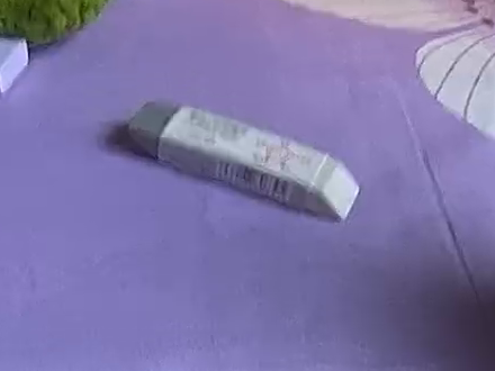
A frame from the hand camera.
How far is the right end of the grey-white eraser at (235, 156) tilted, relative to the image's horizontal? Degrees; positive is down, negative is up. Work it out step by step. Ends: right (354, 202); left (112, 118)
Result: 19
